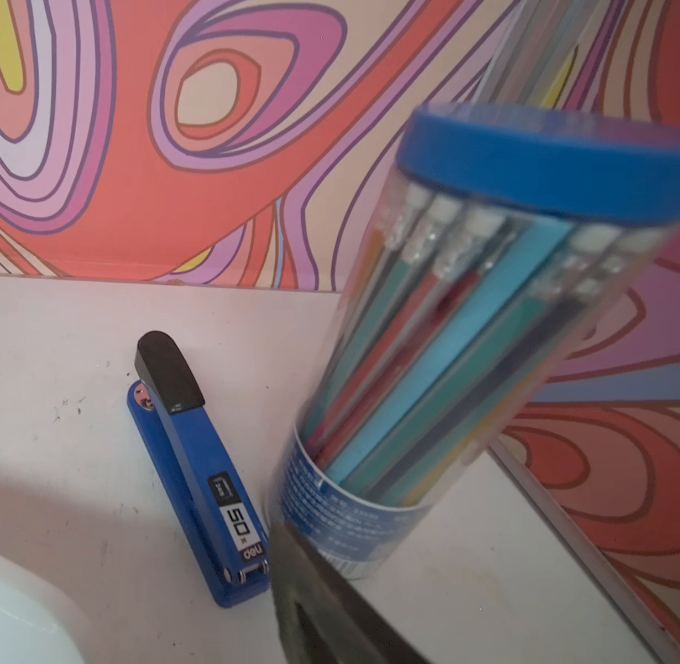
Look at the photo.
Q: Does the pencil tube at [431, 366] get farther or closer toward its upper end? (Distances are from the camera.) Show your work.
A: Ends: upper [559, 219]; lower [332, 479]
Axis, lower to upper (right, down, forward): (0.40, -0.73, -0.55)
Result: Closer.
